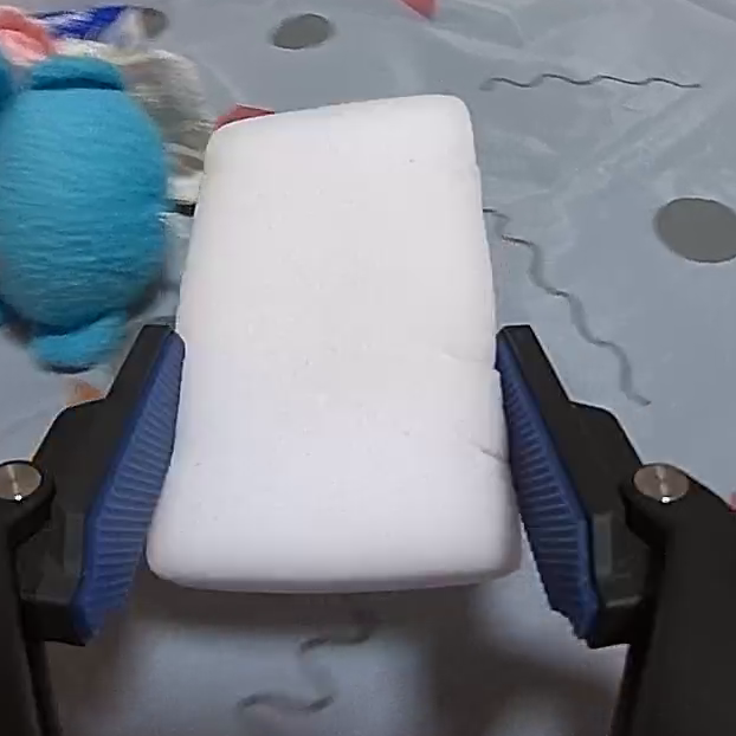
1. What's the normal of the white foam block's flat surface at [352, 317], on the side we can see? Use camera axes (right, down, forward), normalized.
[-0.12, -0.46, -0.88]
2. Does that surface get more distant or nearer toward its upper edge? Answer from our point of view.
more distant
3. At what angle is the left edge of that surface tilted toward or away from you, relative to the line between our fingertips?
9 degrees away from me
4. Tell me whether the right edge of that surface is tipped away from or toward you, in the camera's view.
toward me
